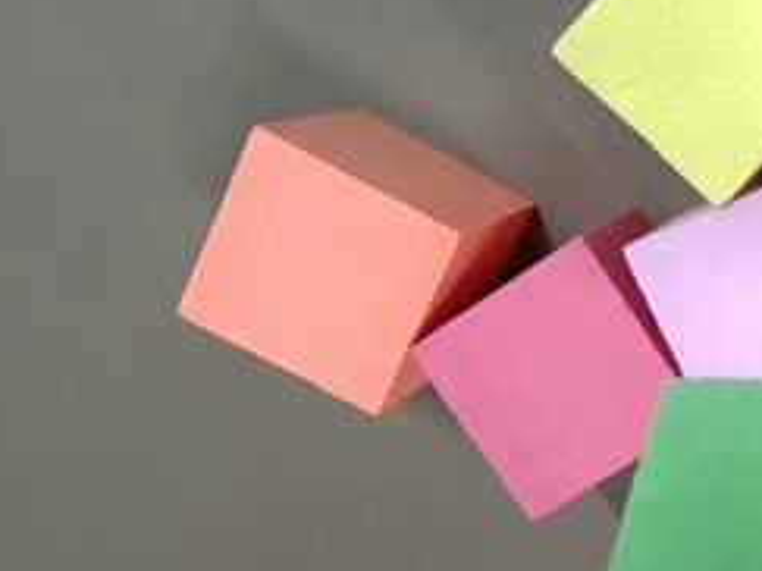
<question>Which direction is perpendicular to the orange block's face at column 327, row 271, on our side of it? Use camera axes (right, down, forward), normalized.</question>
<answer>x=-0.43, y=0.21, z=-0.88</answer>
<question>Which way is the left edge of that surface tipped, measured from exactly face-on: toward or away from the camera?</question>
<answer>away</answer>
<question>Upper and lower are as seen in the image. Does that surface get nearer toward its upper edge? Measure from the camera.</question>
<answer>yes</answer>
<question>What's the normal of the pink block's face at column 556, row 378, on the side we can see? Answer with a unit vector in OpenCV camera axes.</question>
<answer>x=-0.44, y=0.21, z=-0.87</answer>
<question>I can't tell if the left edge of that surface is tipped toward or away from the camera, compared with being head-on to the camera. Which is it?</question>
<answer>away</answer>
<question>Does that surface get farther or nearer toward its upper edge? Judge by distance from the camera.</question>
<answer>nearer</answer>
